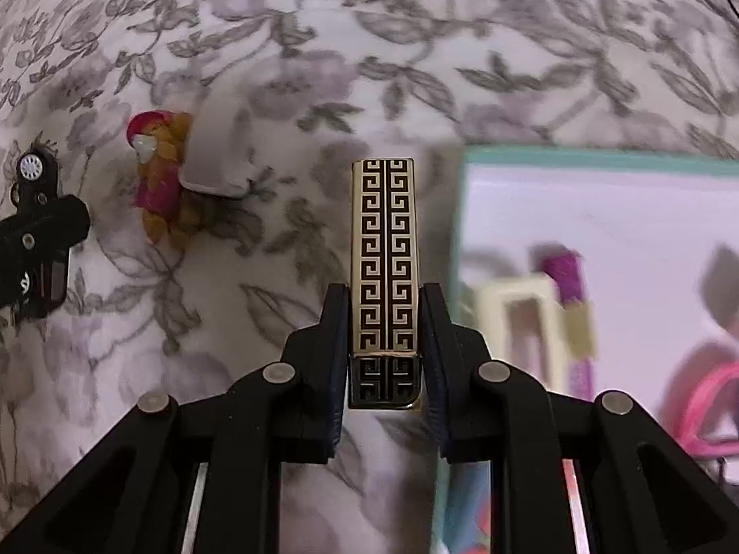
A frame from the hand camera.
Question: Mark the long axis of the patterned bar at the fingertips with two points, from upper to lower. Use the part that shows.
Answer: (384, 159) and (385, 408)

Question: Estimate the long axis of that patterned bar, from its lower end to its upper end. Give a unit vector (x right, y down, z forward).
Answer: (0.01, -0.98, 0.22)

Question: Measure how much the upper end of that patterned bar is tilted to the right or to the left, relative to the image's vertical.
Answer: 0°

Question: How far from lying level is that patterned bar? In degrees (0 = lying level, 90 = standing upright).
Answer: 0°

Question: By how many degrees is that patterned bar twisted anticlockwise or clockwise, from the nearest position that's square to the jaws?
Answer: 0°

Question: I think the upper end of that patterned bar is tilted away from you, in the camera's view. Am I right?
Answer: Yes

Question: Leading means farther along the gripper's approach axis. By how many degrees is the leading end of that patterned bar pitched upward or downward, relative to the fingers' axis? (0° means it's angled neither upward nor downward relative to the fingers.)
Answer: Up by 50°

